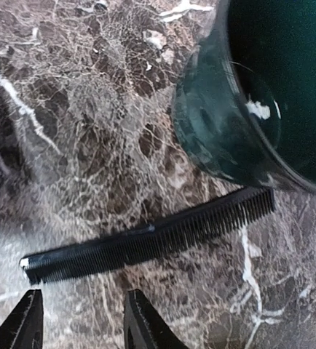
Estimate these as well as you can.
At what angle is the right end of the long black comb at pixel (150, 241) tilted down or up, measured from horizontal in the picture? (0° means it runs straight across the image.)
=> Up by 18 deg.
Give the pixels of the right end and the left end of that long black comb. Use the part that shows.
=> (273, 193) and (22, 275)
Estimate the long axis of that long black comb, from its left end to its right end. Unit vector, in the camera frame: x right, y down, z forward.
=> (0.94, -0.30, 0.18)
